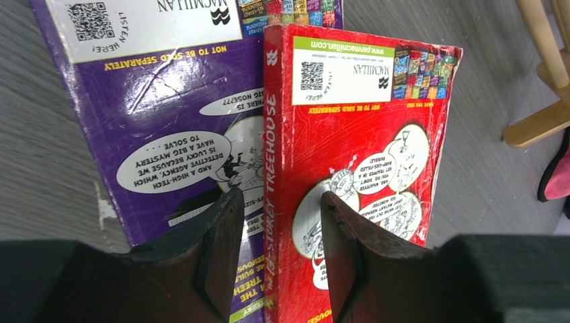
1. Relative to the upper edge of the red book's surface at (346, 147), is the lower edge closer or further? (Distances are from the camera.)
further
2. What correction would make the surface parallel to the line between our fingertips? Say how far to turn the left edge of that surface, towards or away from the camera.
turn it away from the camera by 32 deg
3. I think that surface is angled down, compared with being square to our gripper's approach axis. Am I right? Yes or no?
no
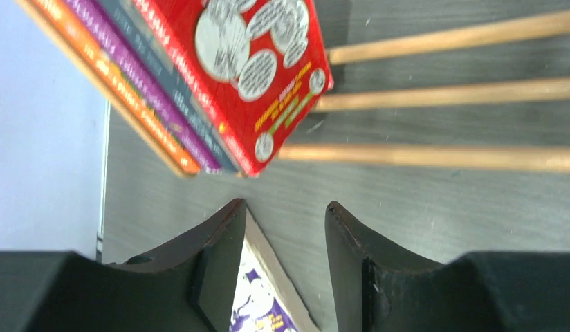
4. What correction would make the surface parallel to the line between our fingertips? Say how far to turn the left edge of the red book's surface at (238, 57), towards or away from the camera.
turn it away from the camera by 49 deg
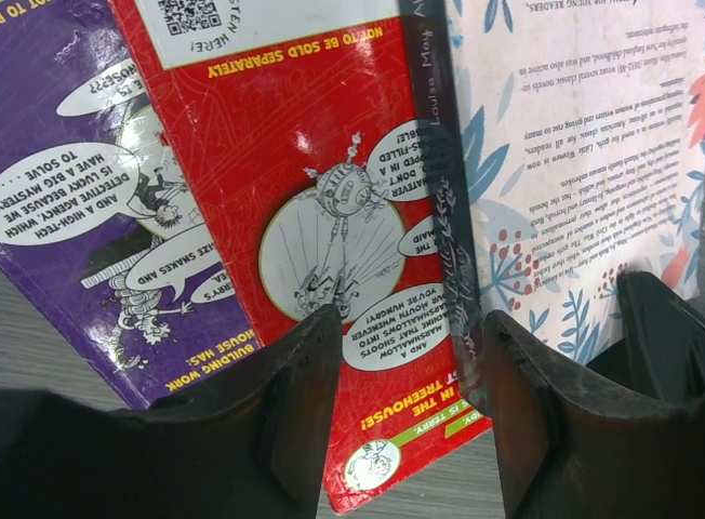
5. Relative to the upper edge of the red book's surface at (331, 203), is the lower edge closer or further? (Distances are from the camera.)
further
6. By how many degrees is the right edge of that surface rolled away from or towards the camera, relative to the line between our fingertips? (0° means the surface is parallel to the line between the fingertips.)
away from the camera by 20 deg
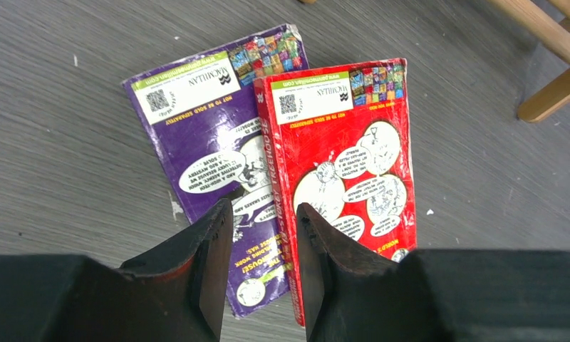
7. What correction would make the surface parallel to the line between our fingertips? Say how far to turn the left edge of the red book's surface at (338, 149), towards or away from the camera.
turn it away from the camera by 27 deg
